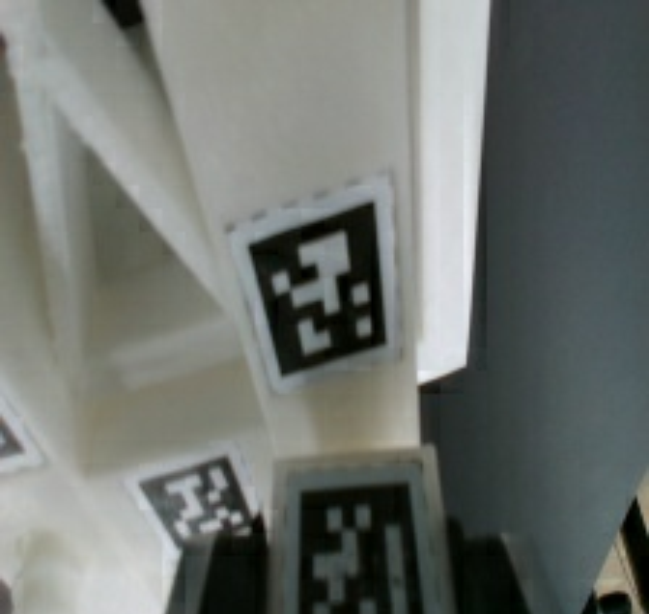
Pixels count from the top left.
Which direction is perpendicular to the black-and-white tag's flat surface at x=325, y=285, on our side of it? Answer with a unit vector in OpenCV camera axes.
[0.07, 0.76, -0.65]
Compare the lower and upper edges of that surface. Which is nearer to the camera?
Upper
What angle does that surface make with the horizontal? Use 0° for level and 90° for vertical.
1 degree
